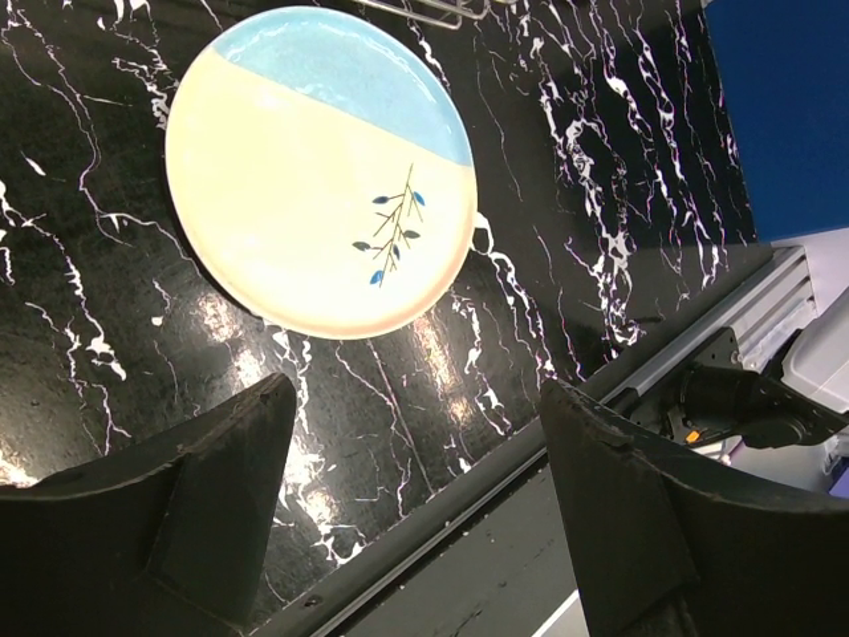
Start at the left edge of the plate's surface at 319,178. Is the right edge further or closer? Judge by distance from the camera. Further.
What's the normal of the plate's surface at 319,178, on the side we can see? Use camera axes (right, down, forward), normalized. [0.52, -0.01, -0.86]
